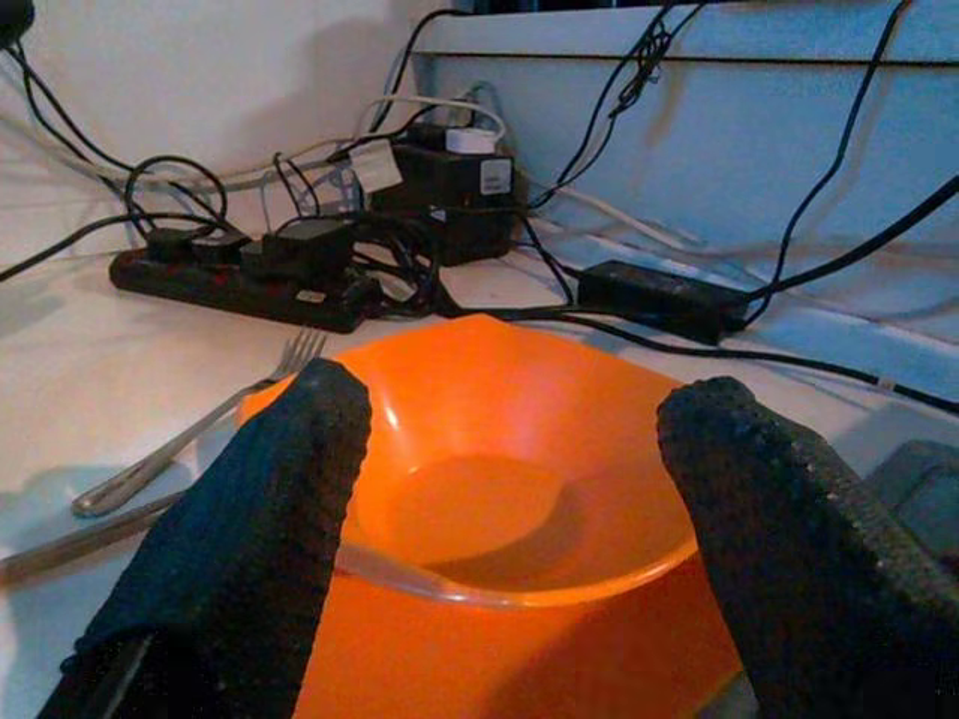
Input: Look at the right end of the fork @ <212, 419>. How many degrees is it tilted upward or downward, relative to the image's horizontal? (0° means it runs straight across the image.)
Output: up by 37°
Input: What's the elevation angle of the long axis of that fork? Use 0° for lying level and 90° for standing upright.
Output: 1°
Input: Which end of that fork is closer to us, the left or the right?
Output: left
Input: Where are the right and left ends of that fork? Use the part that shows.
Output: <325, 335> and <78, 519>
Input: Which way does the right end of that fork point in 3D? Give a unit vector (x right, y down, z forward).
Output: (0.28, -0.41, 0.87)
